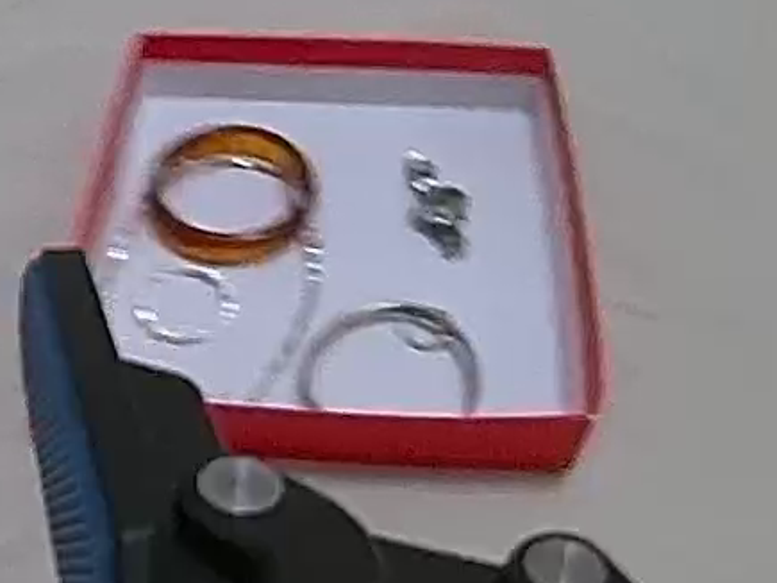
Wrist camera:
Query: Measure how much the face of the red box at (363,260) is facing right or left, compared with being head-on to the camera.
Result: right by 6°
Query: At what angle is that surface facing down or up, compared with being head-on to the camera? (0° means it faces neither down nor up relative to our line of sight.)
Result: up by 39°
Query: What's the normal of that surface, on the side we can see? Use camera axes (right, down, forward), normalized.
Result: x=0.11, y=-0.60, z=-0.79
